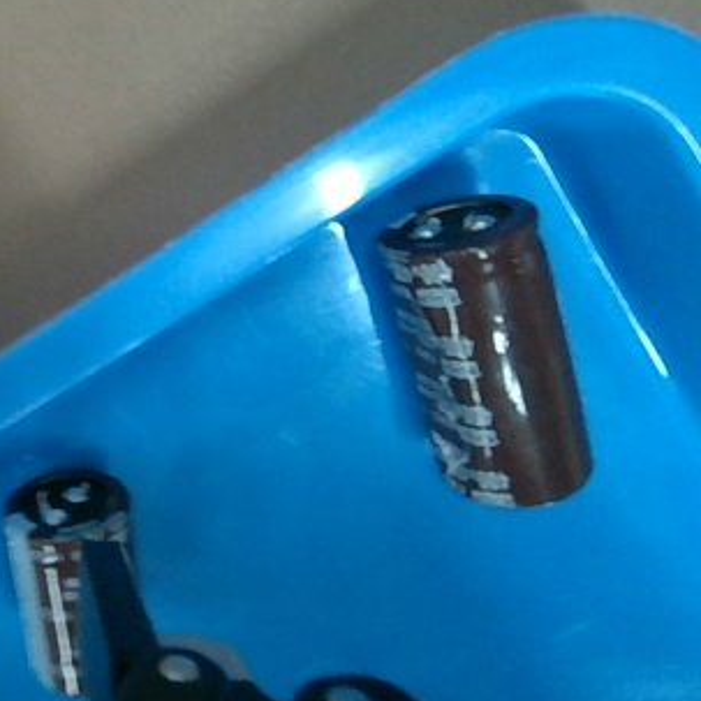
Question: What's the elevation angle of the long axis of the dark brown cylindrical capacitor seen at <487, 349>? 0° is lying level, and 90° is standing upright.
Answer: 1°

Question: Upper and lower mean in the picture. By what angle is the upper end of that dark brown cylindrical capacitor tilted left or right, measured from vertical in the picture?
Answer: 15° left

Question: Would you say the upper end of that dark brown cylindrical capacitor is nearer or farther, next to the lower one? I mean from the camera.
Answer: Nearer

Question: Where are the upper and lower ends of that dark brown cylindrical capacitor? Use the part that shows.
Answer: <447, 201> and <530, 505>

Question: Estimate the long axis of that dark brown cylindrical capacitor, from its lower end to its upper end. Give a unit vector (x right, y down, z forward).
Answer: (-0.24, -0.87, -0.43)

